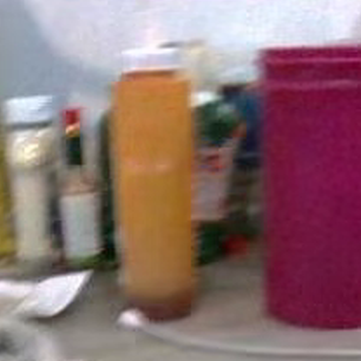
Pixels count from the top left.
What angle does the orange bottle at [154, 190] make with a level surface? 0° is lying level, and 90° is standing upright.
87°
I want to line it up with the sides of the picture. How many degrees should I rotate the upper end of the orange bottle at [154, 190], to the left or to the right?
Turn it right by 2°
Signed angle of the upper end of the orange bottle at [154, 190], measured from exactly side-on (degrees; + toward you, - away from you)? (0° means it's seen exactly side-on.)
7
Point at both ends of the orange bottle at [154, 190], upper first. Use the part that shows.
[150, 48] and [159, 318]
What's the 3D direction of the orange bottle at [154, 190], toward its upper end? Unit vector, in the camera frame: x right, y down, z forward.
(-0.03, -0.99, -0.11)
